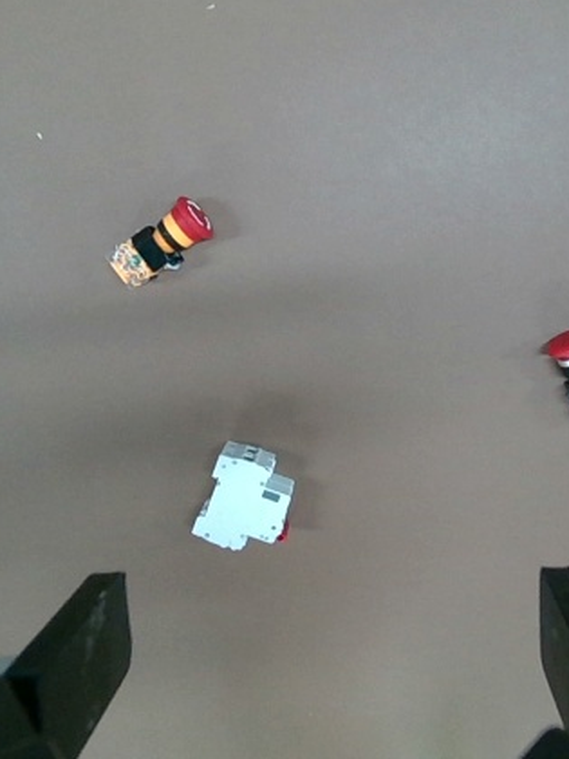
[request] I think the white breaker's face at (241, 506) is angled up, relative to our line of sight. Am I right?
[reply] nope
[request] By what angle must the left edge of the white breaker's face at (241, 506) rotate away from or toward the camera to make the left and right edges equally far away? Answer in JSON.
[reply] {"turn": "toward", "degrees": 10}
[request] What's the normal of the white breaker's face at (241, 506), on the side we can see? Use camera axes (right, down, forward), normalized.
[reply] (-0.11, 0.22, -0.97)
